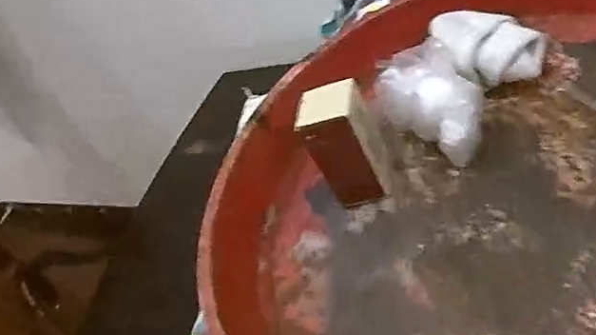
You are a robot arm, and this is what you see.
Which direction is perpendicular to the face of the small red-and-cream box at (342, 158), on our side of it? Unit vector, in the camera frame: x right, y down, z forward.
(-0.13, 0.72, -0.68)

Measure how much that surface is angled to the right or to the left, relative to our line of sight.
7 degrees left.

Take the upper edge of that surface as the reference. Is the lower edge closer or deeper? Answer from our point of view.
Deeper.

